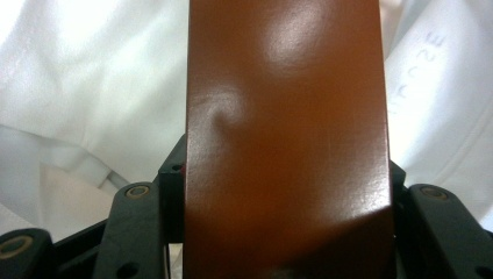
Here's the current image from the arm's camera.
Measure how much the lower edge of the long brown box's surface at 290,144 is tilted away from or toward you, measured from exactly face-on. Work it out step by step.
Normal (right, down, forward): [-0.01, -0.12, -0.99]
Result: toward me by 6 degrees
